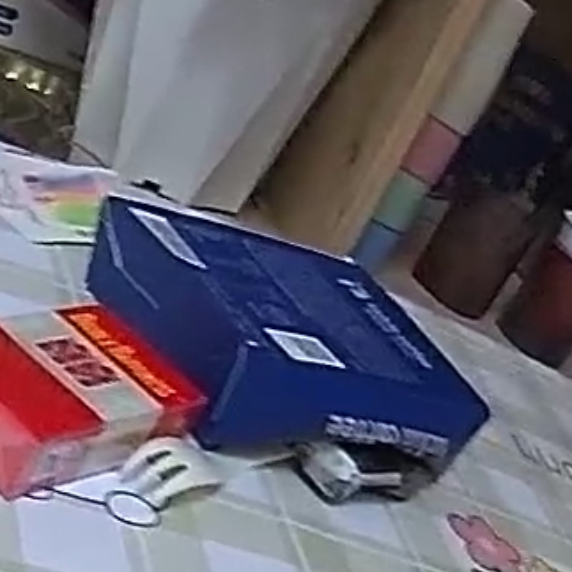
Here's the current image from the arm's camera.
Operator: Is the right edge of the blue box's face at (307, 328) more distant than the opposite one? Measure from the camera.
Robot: yes
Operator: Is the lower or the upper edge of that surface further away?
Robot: upper
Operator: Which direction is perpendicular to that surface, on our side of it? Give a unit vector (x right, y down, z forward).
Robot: [0.48, -0.81, -0.33]
